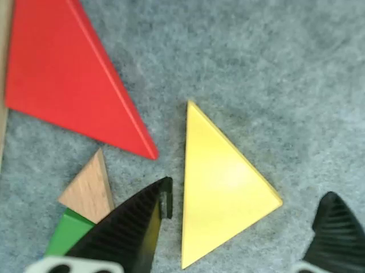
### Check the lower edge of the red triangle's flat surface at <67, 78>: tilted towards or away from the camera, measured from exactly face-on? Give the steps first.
Normal (right, down, forward): (-0.04, 0.38, -0.92)
Result: away from the camera

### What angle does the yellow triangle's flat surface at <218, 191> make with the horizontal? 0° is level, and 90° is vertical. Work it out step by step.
Normal (right, down, forward): (-0.09, 0.35, -0.93)
Up: (-0.03, 0.38, -0.92)
Result: 4°

